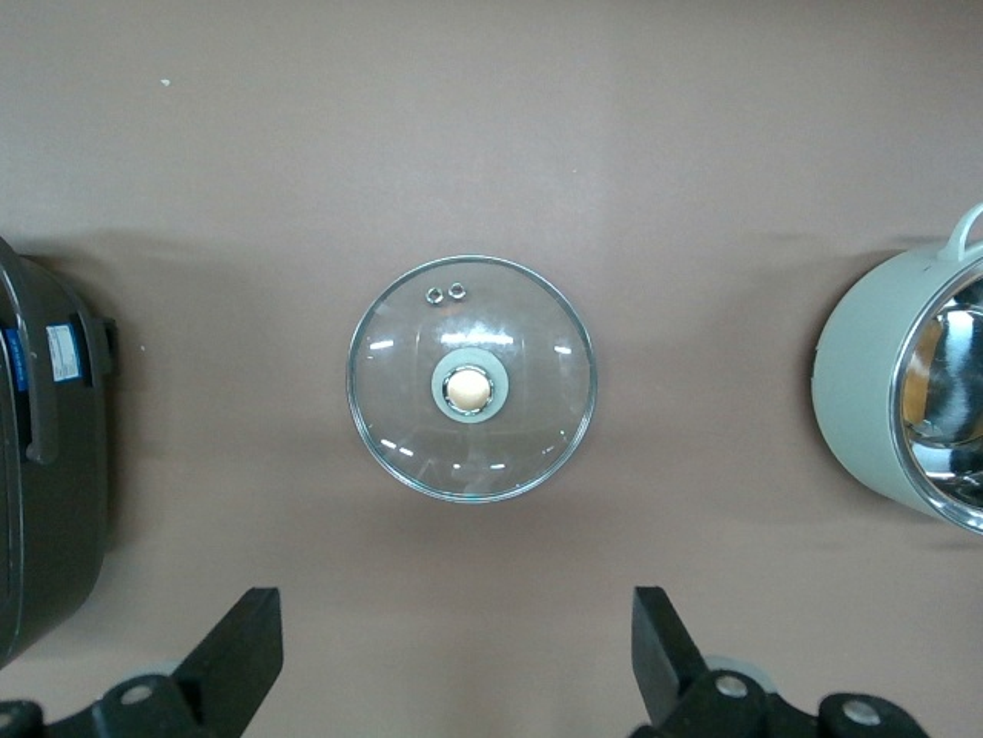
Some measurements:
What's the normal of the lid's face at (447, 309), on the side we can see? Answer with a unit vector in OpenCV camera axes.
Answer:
x=0.00, y=0.12, z=-0.99
